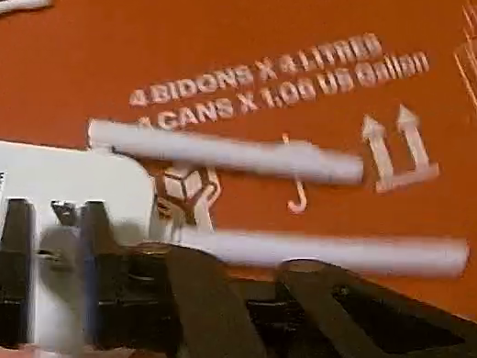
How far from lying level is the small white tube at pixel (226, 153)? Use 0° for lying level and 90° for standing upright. 2°.
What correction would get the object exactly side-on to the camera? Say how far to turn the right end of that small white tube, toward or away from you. Turn it toward me by 1°.
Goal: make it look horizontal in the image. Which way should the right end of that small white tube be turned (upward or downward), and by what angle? Turn it up by 8°.
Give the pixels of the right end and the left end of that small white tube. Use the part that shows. (364, 171) and (87, 133)
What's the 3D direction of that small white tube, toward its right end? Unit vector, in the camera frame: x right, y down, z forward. x=0.99, y=0.14, z=0.04
